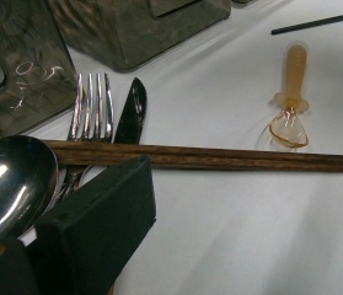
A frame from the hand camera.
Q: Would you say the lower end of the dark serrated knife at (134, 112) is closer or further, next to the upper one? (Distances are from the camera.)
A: Closer.
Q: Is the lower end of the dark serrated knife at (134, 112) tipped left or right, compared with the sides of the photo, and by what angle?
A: Left by 12 deg.
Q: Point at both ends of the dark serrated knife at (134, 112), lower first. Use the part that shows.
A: (127, 145) and (141, 79)
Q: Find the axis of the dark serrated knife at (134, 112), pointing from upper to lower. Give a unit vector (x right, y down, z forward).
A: (-0.06, 0.76, -0.65)
